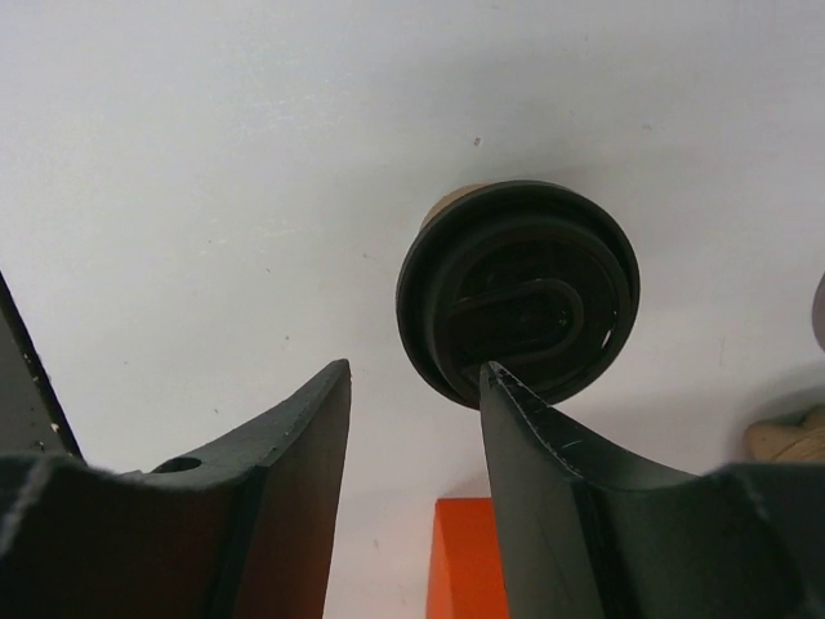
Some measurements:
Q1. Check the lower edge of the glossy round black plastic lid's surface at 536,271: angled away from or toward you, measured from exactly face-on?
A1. Away

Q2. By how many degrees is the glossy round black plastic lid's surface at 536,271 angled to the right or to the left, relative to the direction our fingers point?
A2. 2 deg right

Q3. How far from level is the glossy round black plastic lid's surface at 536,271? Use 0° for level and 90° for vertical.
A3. 3 deg

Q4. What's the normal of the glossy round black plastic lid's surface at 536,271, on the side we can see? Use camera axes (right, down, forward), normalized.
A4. [0.01, 0.36, -0.93]

